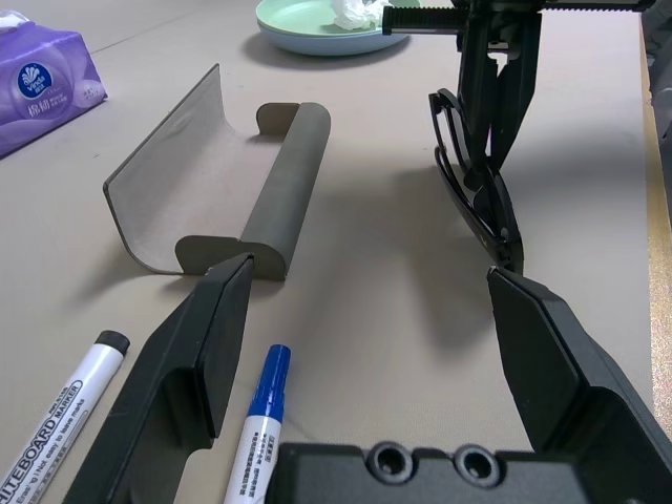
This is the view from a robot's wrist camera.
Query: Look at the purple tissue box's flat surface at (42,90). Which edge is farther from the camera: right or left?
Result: Right.
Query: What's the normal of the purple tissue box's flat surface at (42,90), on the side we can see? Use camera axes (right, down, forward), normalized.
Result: (0.93, 0.24, -0.28)
